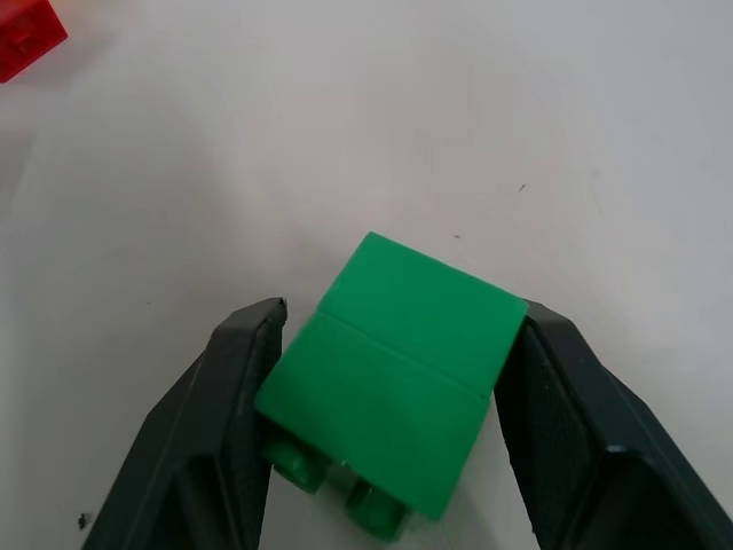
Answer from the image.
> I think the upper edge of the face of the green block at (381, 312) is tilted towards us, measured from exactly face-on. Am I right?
no
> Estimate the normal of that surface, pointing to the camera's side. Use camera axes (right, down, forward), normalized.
(0.01, -0.57, -0.82)
